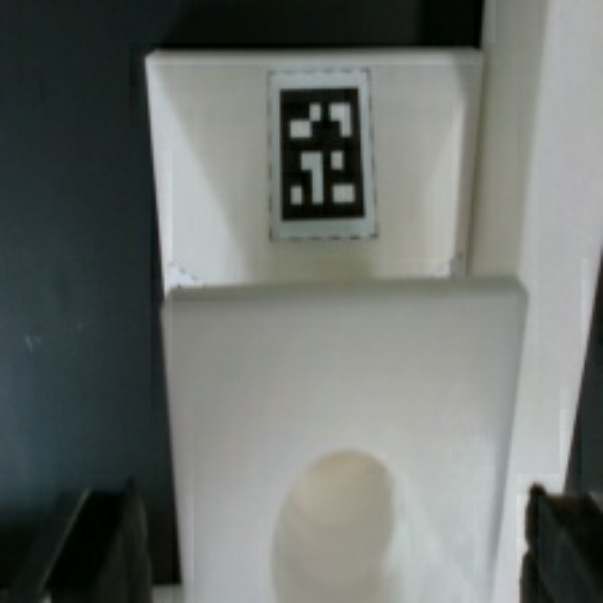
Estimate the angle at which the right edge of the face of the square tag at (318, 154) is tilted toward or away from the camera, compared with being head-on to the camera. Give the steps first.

Normal (right, down, forward): (0.08, 0.15, -0.99)
Result: Away by 7°

